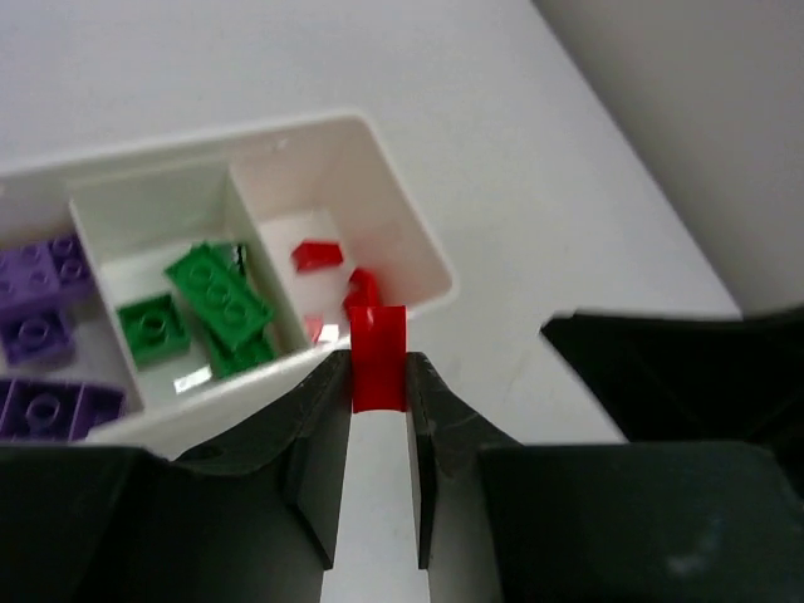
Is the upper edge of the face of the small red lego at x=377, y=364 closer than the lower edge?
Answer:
yes
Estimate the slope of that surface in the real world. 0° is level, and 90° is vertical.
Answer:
35°
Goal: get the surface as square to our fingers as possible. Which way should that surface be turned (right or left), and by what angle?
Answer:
turn it 2° left
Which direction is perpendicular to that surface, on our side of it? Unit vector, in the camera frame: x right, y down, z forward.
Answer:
(0.01, 0.09, -1.00)
